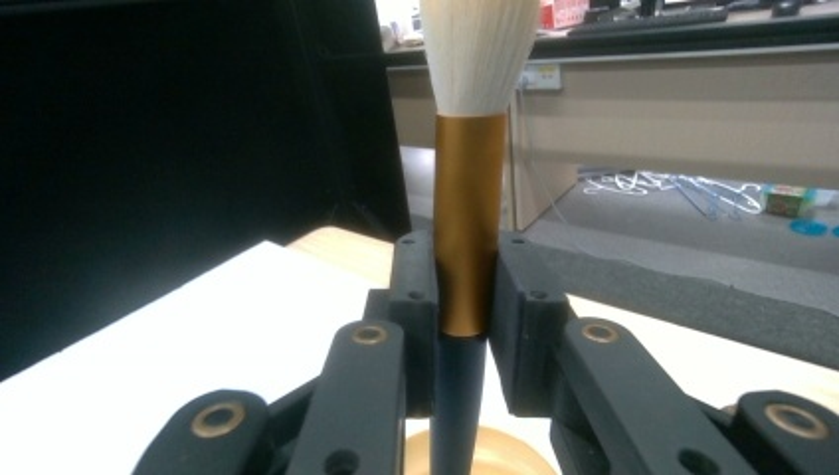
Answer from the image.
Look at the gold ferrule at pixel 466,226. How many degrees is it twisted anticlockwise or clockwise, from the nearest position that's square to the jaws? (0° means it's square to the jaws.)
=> 0°
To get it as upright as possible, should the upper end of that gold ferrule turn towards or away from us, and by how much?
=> turn it towards us by 13°
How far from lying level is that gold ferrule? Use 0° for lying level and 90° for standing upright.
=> 75°
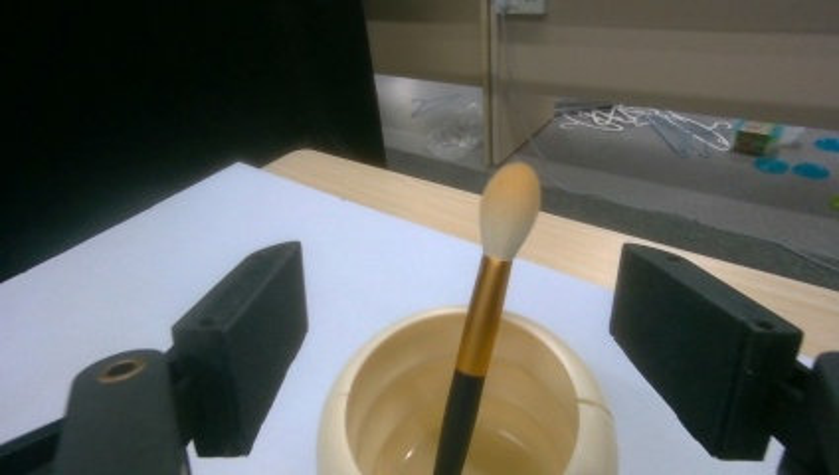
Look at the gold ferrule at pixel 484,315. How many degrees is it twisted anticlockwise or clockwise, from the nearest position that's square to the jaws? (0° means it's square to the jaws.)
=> clockwise by 12°
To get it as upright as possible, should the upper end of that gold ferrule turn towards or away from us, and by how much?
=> turn it towards us by 31°
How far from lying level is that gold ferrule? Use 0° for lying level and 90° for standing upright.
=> 56°
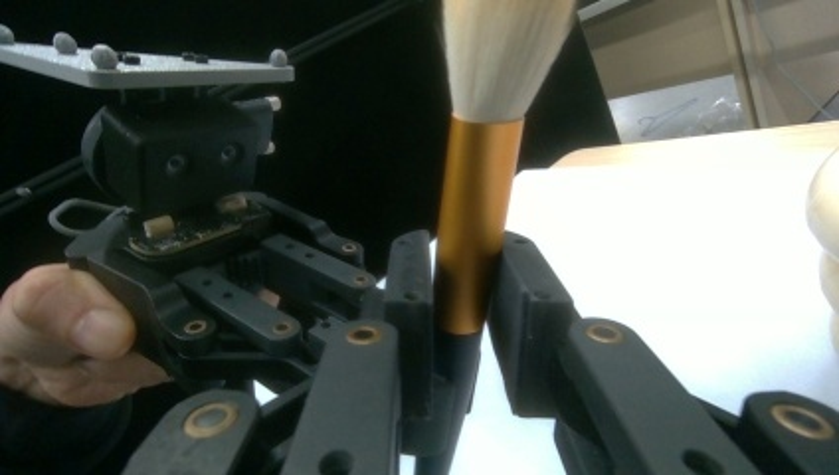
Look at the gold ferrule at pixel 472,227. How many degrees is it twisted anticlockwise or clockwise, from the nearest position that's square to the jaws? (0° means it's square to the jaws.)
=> clockwise by 6°
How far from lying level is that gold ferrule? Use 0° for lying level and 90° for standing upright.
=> 55°
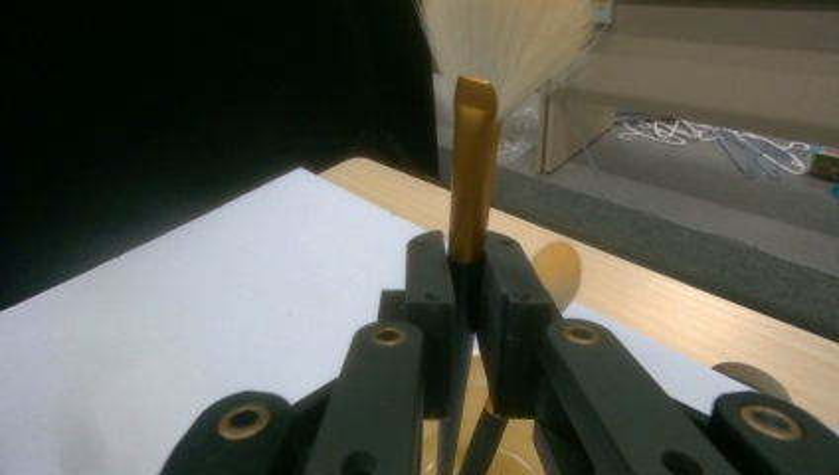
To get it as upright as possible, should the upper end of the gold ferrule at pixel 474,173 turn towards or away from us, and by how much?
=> turn it towards us by 9°
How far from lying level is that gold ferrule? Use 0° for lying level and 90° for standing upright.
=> 80°
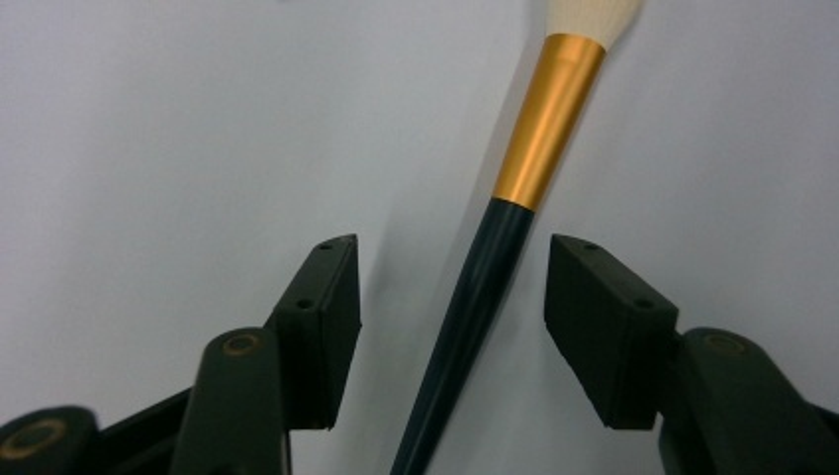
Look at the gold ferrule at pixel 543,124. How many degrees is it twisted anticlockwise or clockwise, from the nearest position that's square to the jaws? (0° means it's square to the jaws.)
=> clockwise by 23°
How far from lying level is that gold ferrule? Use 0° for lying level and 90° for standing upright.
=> 0°
